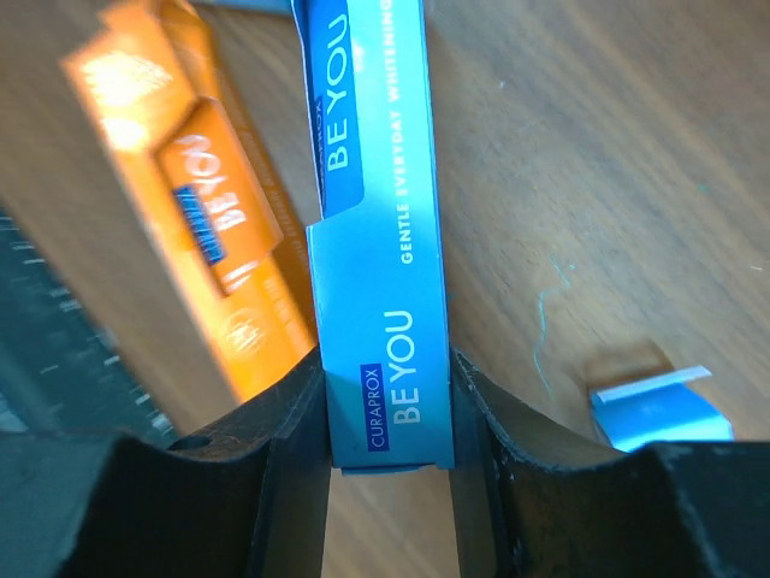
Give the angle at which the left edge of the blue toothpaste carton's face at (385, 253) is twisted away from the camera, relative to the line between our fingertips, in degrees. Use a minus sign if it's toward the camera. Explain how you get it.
Normal (right, down, forward): [-0.09, 0.03, -1.00]
Line between the fingertips: [1.00, 0.00, -0.02]
Result: 4
